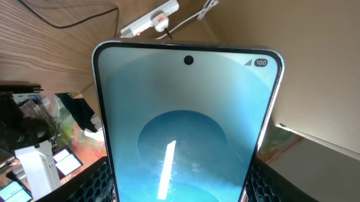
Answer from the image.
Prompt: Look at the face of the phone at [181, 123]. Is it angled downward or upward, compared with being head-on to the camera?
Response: Downward

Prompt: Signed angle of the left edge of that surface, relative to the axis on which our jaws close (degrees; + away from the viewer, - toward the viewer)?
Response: 0

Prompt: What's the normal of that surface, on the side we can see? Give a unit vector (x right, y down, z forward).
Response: [-0.01, 0.40, -0.92]

